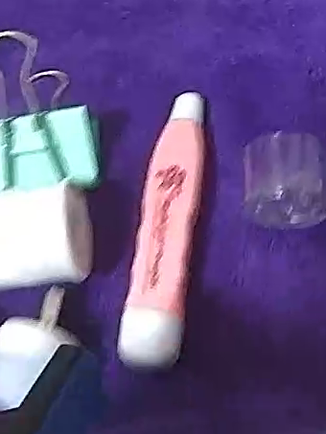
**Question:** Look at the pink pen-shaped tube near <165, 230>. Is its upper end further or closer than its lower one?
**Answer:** further

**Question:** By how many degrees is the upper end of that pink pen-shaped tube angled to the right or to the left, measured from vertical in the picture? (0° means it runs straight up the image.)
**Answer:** 10 deg right

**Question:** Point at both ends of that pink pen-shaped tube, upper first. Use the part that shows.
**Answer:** <191, 92> and <144, 369>

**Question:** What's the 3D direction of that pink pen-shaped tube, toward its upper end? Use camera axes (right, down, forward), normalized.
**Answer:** x=0.16, y=-0.89, z=0.42

